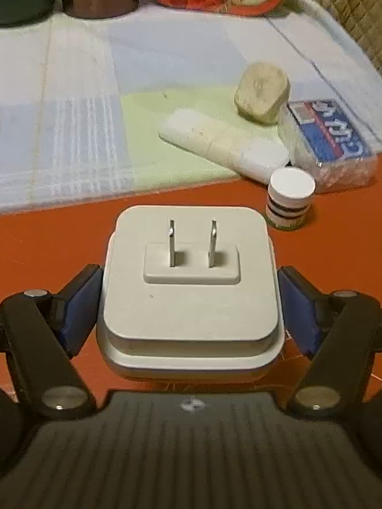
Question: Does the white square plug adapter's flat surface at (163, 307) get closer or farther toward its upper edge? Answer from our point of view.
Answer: farther

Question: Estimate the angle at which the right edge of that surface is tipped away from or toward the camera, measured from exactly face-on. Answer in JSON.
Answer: {"direction": "none", "degrees": 0}

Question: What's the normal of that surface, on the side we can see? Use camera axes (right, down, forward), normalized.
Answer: x=0.05, y=-0.64, z=-0.76

